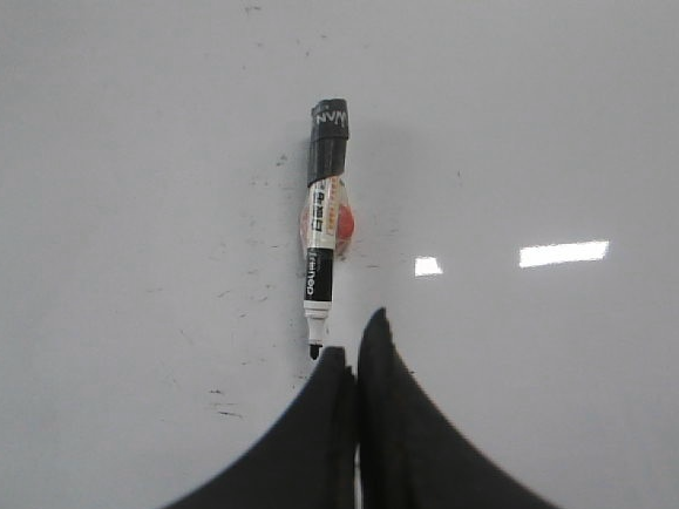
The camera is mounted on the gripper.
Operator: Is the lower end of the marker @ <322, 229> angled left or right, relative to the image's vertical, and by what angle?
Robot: Left by 3 degrees.
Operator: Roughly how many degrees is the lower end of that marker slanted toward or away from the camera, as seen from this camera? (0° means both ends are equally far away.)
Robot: Toward by 5 degrees.
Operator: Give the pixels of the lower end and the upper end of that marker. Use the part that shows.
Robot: <315, 358> and <328, 98>
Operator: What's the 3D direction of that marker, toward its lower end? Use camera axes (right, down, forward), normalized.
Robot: x=-0.05, y=1.00, z=-0.04
